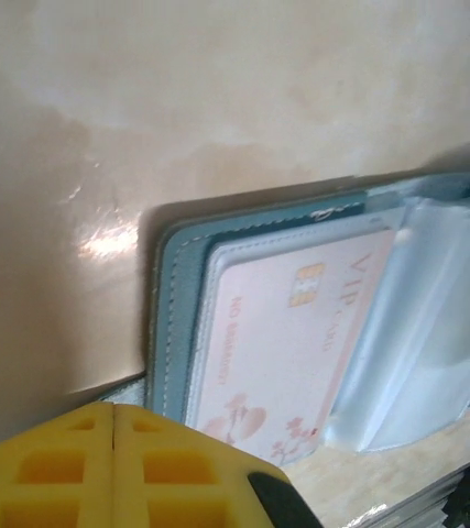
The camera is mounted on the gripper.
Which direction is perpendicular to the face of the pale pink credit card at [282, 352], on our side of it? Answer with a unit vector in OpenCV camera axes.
[0.60, 0.44, -0.67]
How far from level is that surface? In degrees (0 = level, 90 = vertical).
2 degrees.
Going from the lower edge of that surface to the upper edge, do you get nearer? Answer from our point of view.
Yes.
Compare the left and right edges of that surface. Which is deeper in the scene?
Right.
